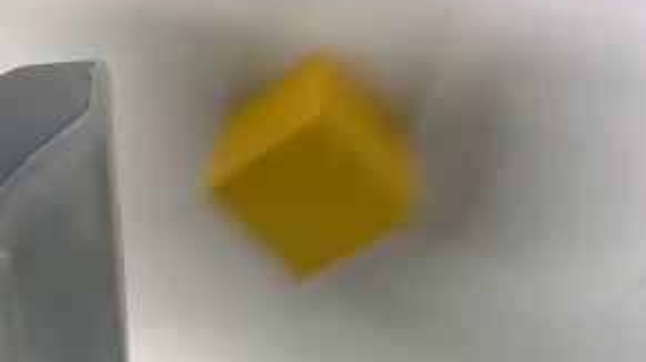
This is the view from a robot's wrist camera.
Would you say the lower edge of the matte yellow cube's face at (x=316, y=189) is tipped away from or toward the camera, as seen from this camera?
away
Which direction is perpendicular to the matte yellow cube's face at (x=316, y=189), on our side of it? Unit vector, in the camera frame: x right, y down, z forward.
[-0.05, 0.55, -0.83]
